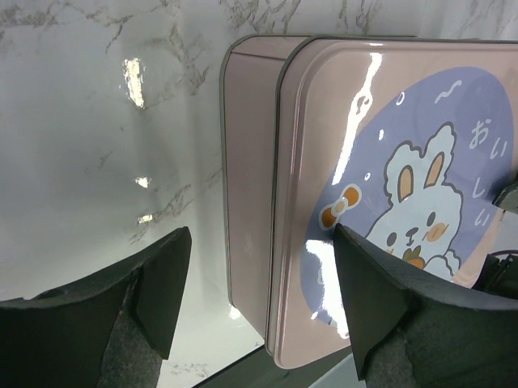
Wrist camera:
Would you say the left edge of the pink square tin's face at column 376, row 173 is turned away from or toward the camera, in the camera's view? Toward.
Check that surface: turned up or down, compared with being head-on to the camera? Down.
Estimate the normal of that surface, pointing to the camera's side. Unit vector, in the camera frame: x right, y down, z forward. [0.45, 0.43, -0.78]
